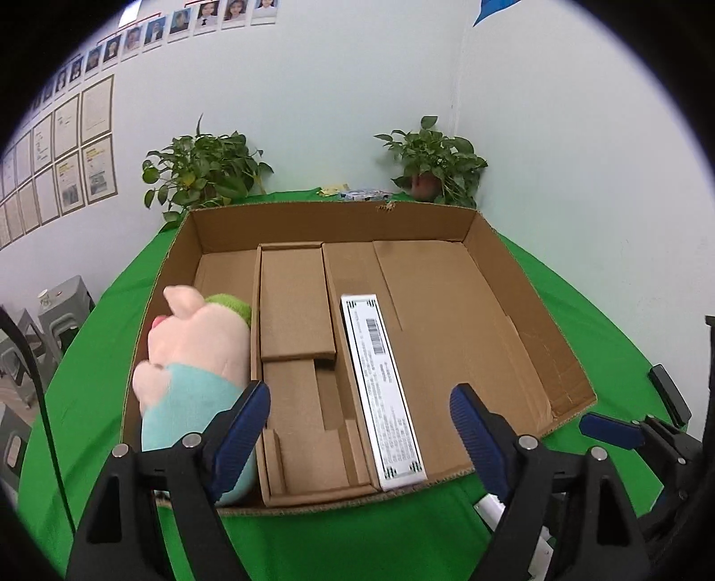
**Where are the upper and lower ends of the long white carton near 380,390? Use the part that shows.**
357,292 and 404,487

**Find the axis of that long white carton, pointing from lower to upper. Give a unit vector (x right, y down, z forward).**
x=-0.18, y=-0.74, z=0.65

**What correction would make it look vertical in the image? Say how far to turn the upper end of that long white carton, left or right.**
turn it 14° right

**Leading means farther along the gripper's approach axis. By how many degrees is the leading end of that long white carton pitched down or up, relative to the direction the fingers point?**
37° up

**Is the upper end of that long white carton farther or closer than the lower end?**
farther

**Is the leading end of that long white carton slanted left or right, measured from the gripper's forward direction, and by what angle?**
13° left

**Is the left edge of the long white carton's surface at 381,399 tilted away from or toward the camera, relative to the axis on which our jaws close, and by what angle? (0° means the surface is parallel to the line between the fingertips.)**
8° toward

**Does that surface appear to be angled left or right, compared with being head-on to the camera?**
right

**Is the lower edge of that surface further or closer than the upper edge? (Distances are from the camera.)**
closer

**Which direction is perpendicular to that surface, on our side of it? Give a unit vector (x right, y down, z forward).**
x=0.14, y=-0.67, z=-0.72

